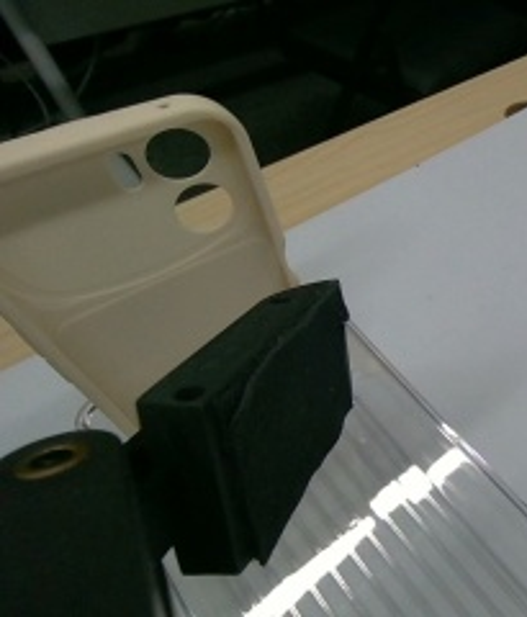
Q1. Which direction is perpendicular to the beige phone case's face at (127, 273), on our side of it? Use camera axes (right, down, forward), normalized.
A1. x=0.42, y=0.53, z=-0.74

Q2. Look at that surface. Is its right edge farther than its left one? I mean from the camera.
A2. Yes.

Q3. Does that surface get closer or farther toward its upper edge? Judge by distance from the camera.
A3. Closer.

